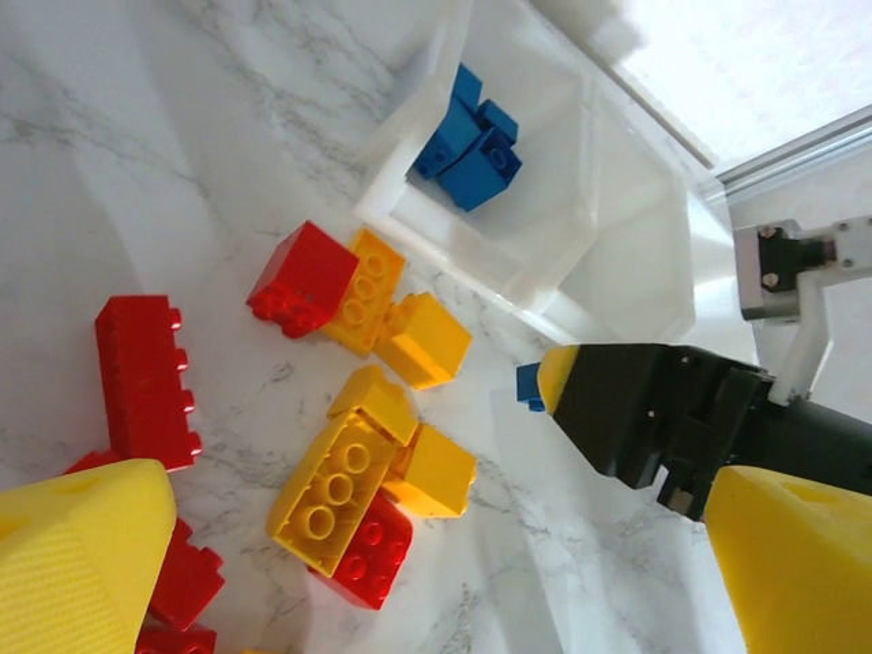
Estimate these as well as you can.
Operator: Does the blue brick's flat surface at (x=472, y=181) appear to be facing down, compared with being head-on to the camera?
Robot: yes
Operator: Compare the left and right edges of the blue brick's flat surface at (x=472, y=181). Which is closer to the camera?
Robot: right
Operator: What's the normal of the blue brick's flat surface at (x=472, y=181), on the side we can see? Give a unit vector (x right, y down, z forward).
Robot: [-0.37, 0.73, -0.57]
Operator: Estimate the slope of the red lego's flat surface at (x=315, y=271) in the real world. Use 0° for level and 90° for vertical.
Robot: 1°
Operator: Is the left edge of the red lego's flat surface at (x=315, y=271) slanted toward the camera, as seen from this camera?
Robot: yes
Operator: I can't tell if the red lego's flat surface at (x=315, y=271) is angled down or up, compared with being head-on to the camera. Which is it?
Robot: up
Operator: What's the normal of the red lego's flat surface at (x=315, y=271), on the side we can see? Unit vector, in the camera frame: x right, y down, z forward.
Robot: [0.65, -0.27, -0.71]
